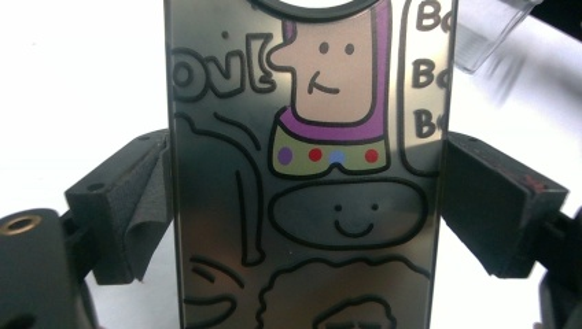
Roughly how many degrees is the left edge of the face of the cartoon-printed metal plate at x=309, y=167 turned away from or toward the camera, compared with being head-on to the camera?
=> 7 degrees toward
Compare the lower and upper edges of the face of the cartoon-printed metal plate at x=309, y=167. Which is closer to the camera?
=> upper
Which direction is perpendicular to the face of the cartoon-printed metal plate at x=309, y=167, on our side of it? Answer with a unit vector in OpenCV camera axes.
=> (0.06, 0.14, -0.99)
